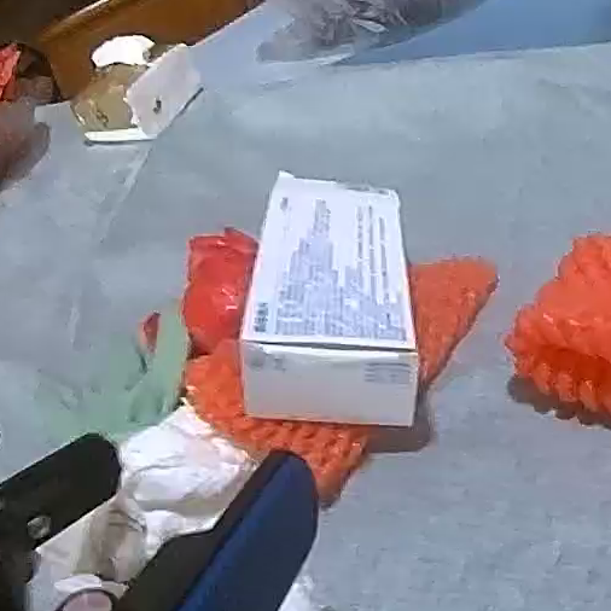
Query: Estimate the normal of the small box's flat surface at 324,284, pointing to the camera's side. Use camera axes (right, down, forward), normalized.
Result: (0.05, -0.82, -0.58)
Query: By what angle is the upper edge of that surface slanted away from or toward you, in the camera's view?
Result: Away by 56°
